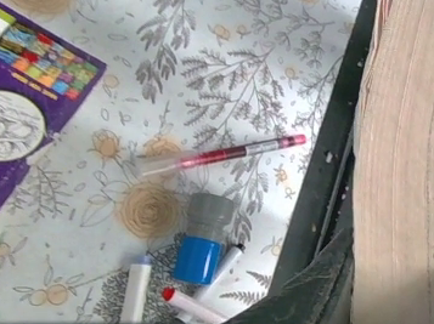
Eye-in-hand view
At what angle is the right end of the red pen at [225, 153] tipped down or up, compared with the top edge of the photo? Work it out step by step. Ends: right [306, 139]; left [137, 170]
Result: 11° up
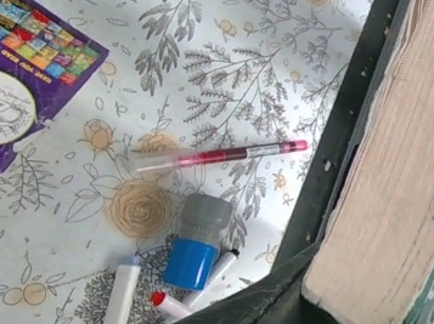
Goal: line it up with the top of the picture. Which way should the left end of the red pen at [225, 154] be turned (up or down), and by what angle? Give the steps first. Ends: left [132, 165]; right [308, 145]
Result: turn it 6° up
